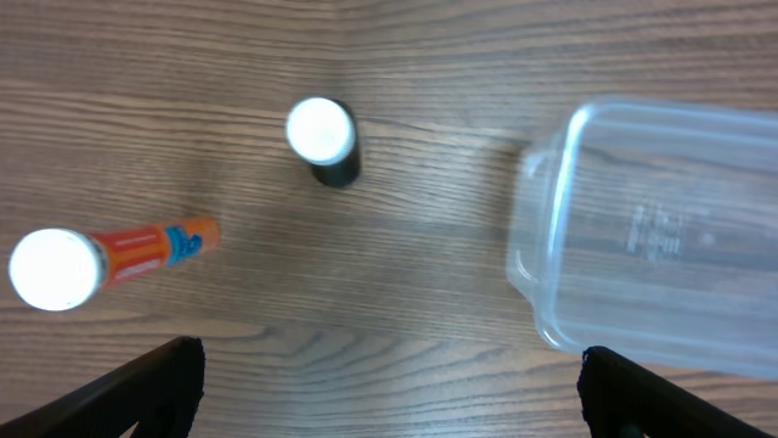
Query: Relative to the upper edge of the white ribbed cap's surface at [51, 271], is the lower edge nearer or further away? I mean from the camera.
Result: further away
